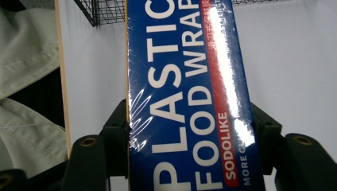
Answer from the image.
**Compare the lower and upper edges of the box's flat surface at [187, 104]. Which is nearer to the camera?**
The lower edge

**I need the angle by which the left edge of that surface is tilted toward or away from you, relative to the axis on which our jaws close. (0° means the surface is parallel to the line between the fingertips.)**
Away from me by 1 deg

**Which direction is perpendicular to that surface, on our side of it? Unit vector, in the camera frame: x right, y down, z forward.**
[-0.01, -0.26, -0.97]

